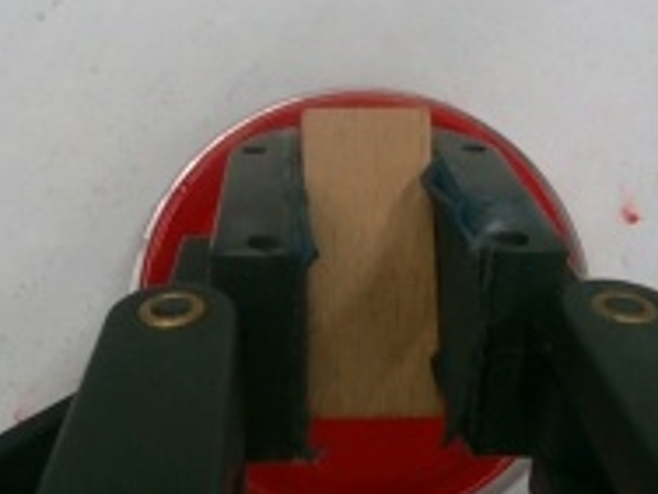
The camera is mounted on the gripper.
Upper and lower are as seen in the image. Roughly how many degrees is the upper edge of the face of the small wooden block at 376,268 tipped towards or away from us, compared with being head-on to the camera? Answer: towards us by 1°
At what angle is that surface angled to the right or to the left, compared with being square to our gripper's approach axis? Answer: to the right by 1°
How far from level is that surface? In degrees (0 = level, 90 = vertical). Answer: 16°
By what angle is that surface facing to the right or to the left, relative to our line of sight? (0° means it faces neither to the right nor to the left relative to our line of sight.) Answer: to the right by 6°
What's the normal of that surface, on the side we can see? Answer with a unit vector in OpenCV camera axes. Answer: [0.04, 0.00, -1.00]
